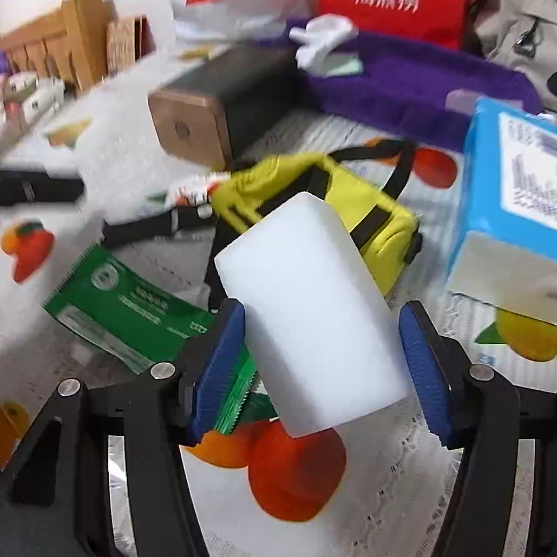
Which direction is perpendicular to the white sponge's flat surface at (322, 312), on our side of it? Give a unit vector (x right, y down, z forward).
[-0.43, -0.20, -0.88]

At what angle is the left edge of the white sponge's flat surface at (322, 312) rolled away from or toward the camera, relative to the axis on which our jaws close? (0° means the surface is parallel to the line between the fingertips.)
Away by 18°.

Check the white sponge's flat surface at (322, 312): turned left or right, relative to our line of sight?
Left.

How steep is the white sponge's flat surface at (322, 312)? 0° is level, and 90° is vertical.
28°.

